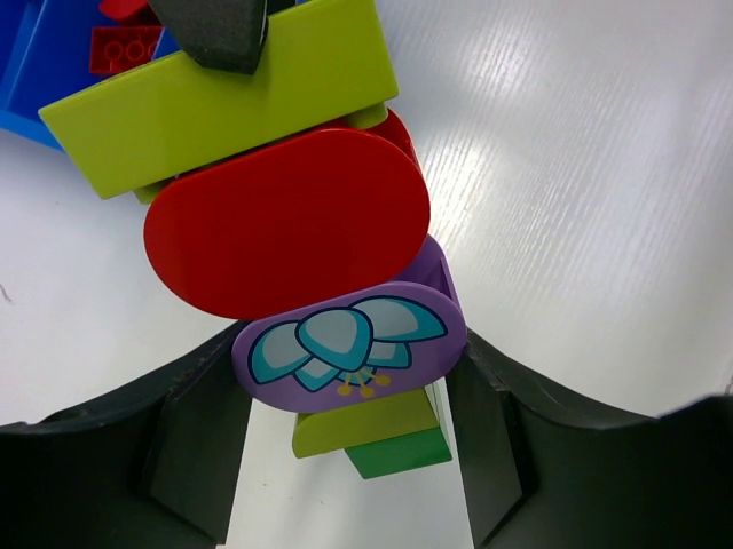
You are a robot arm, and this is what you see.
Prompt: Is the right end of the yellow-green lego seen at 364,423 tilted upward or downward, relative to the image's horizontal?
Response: Up

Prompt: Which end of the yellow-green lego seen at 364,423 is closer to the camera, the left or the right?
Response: Right

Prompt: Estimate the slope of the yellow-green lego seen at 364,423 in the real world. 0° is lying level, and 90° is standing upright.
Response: 3 degrees

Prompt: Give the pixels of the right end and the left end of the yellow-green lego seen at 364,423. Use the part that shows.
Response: 434,407 and 291,440

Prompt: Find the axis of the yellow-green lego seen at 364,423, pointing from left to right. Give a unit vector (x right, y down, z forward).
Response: [0.96, -0.26, -0.10]

